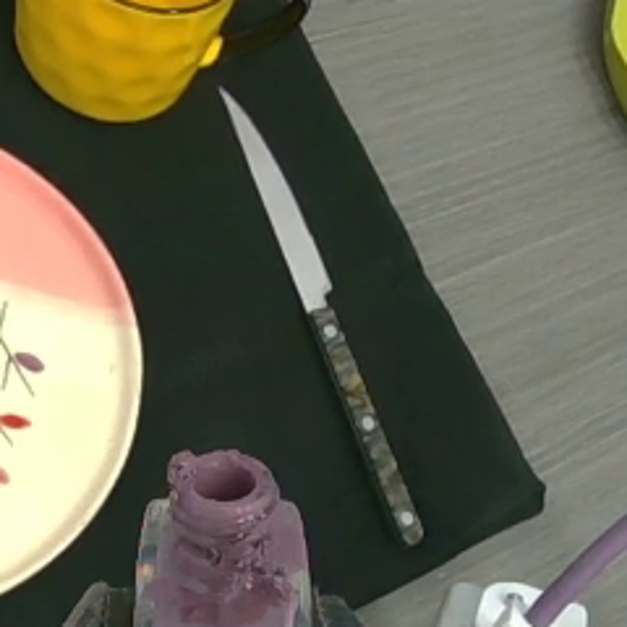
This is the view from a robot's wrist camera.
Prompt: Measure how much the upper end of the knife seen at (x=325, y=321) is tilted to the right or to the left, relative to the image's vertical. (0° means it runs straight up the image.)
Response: 21 degrees to the left

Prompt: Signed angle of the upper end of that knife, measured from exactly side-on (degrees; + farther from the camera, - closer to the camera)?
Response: 20

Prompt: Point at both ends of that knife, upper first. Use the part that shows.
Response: (x=234, y=86) and (x=412, y=545)

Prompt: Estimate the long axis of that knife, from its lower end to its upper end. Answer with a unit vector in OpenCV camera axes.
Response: (-0.35, -0.88, 0.34)

